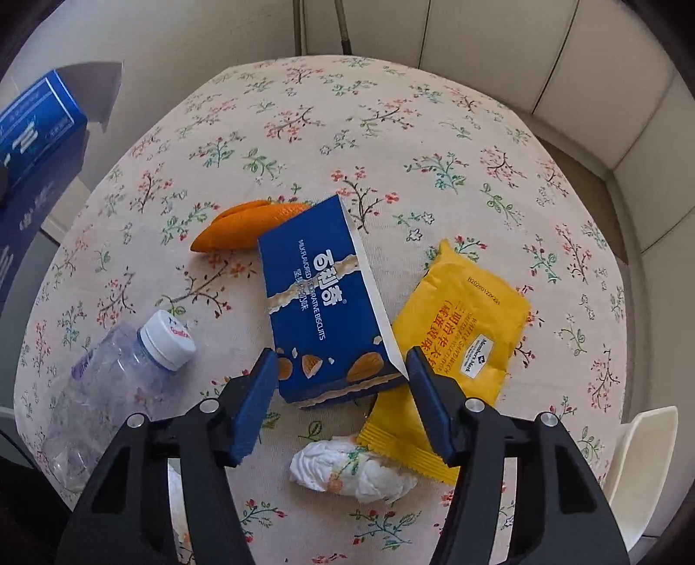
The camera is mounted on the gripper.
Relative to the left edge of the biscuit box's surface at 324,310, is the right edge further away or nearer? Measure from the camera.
Nearer
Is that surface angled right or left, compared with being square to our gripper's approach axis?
Left
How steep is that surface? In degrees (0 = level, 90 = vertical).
24 deg
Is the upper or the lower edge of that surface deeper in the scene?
The upper edge
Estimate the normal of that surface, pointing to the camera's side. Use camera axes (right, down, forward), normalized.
[-0.38, -0.34, -0.86]
